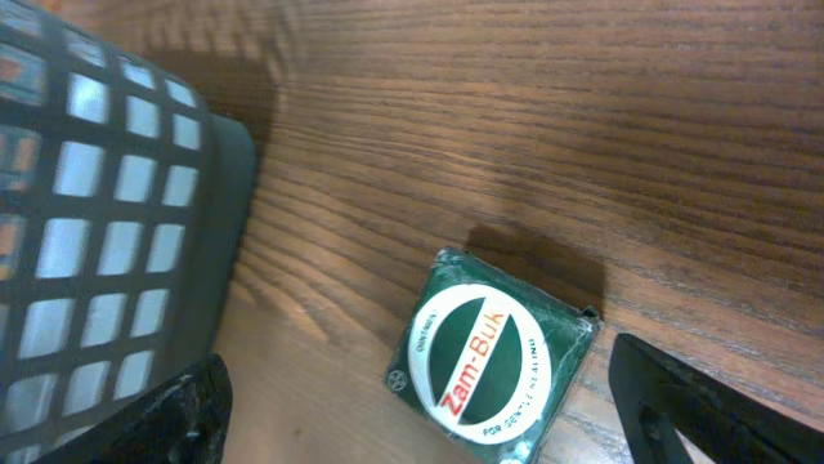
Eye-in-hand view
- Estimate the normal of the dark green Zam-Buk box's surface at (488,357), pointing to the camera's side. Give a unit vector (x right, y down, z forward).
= [-0.53, -0.09, -0.84]
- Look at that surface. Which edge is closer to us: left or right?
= The right edge.
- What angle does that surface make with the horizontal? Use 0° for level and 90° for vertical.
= 1°.
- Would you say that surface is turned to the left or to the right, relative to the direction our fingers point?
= To the left.
